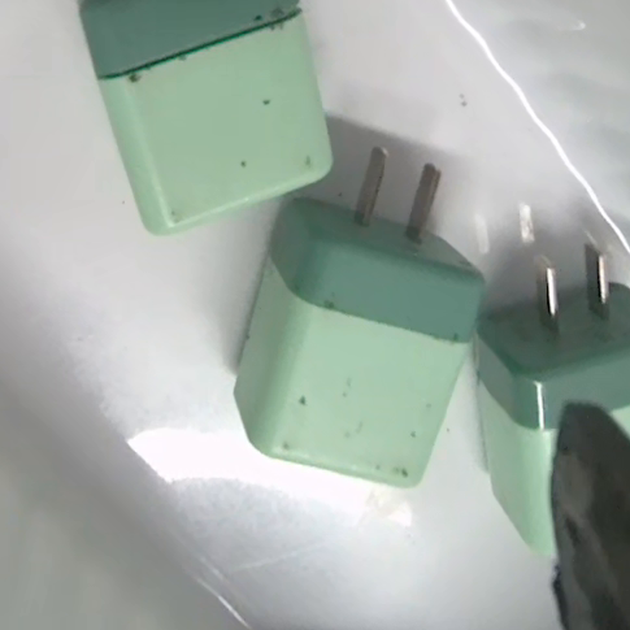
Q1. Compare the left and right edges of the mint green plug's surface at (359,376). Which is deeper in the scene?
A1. right

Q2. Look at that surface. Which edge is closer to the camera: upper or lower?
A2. upper

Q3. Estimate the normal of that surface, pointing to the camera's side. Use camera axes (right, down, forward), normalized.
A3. x=0.24, y=0.43, z=-0.87

